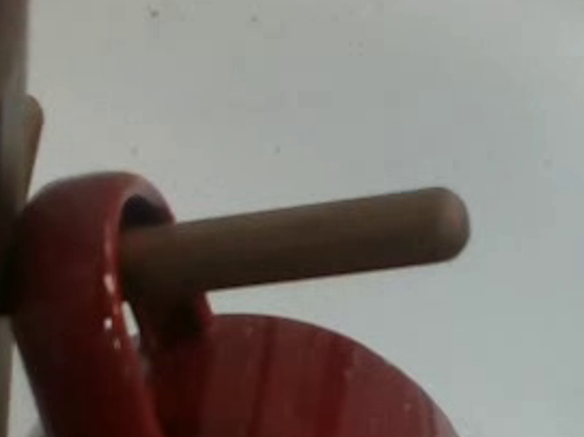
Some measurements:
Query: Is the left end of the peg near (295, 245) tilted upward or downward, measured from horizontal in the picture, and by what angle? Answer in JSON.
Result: {"direction": "down", "degrees": 8}
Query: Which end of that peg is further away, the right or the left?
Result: left
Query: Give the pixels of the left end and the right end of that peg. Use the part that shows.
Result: (121, 268) and (469, 222)
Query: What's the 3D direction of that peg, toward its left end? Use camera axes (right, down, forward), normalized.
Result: [-0.95, 0.13, 0.29]
